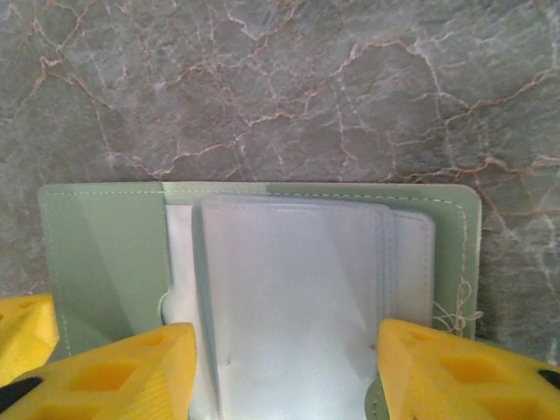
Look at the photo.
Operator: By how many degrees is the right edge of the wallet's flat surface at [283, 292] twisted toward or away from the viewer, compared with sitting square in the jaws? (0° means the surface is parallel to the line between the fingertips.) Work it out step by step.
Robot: Normal (right, down, forward): [-0.40, 0.15, -0.91]
Line between the fingertips: [1.00, 0.00, -0.01]
Result: toward by 23°
